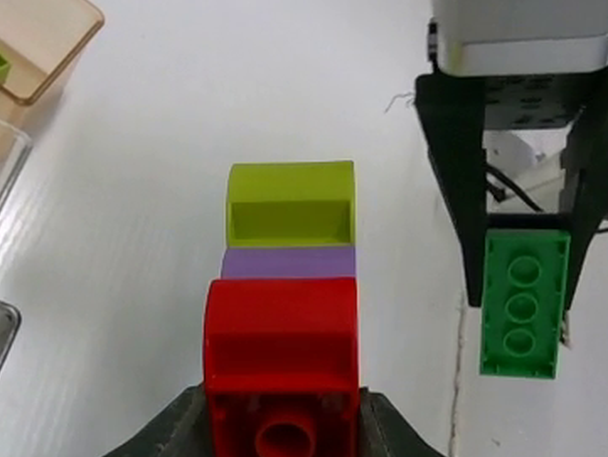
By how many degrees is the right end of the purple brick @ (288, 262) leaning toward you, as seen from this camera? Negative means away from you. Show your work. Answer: Ends: right (354, 261); left (220, 263)
Axis, left to right (right, down, forward): [1.00, -0.02, -0.05]
Result: 4
